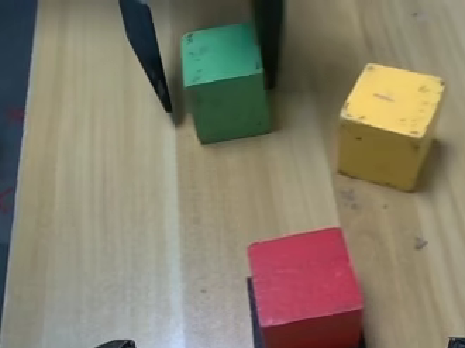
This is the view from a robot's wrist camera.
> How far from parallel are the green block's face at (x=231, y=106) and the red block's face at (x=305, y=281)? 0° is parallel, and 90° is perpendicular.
87°
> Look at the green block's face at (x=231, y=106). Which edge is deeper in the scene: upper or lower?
The lower edge
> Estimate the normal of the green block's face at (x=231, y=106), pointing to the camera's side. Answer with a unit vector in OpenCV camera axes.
(0.12, 0.72, -0.69)
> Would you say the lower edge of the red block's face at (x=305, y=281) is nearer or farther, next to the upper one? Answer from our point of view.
Nearer
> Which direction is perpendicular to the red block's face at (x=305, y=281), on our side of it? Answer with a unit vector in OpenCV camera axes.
(-0.13, -0.64, -0.76)
